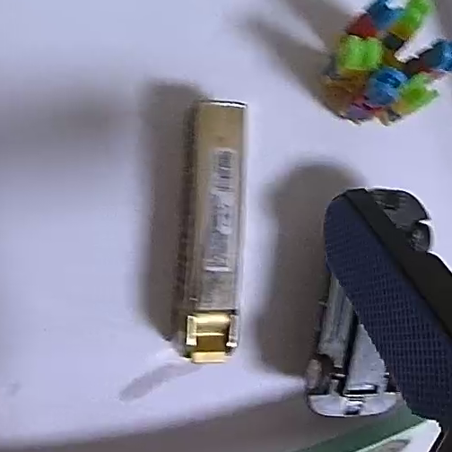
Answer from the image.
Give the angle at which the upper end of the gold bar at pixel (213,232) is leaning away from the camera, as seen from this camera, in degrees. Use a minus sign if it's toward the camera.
-2

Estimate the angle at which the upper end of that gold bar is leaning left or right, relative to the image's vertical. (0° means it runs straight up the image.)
2 deg right

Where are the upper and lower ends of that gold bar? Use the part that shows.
(216,100) and (205,363)

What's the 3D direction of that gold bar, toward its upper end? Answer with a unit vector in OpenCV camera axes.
(0.02, -1.00, -0.02)

